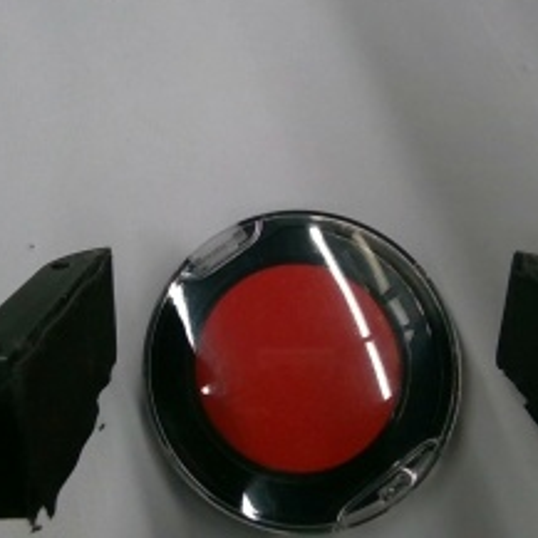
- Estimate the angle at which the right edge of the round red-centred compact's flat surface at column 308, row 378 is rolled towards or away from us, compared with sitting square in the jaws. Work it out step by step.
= Normal (right, down, forward): (-0.01, -0.23, -0.97)
Line between the fingertips: (1.00, 0.00, 0.03)
Result: Towards by 3 degrees.
